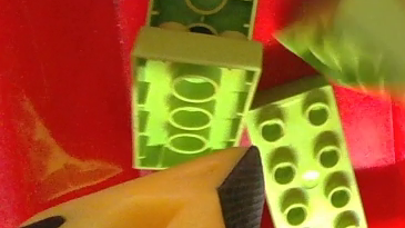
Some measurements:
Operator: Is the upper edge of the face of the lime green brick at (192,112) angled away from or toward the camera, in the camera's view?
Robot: toward the camera
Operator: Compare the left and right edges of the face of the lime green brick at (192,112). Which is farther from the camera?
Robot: the left edge
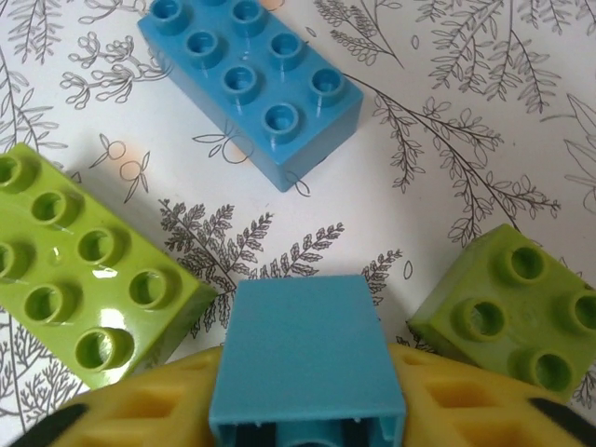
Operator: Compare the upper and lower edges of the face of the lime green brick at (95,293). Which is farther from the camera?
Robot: the upper edge
